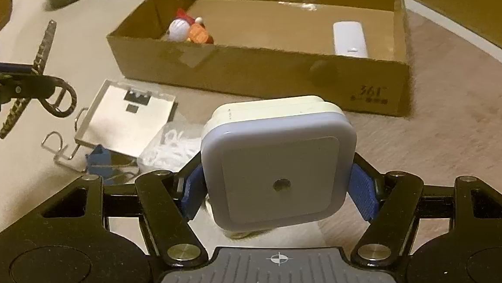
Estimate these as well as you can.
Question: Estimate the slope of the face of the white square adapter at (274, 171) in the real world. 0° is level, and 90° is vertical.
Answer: 76°.

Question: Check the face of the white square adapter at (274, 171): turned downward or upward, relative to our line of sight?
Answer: Down.

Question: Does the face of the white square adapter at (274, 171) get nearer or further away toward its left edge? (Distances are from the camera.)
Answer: Nearer.

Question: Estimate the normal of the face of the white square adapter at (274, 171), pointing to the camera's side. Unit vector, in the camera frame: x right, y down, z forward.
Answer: x=0.08, y=0.61, z=-0.79

